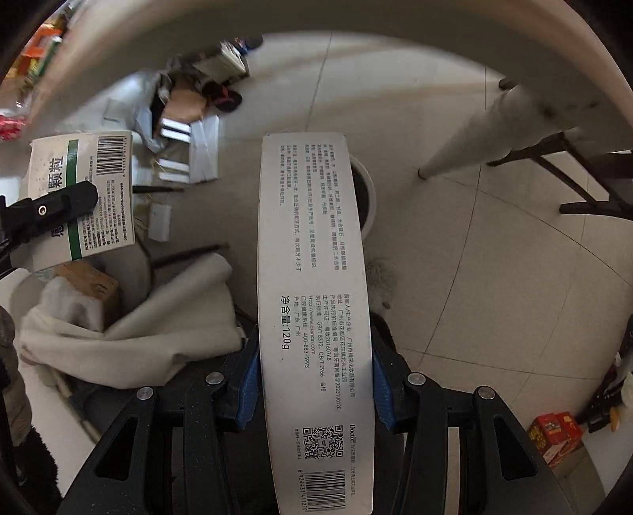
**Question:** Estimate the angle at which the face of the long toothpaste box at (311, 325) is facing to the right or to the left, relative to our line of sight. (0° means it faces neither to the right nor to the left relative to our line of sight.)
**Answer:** 4 degrees right

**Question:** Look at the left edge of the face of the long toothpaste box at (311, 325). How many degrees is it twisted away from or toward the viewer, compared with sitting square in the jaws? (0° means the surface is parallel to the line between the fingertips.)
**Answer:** 4 degrees toward

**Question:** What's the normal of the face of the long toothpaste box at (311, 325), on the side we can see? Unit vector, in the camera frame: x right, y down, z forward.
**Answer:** x=0.08, y=-0.24, z=-0.97

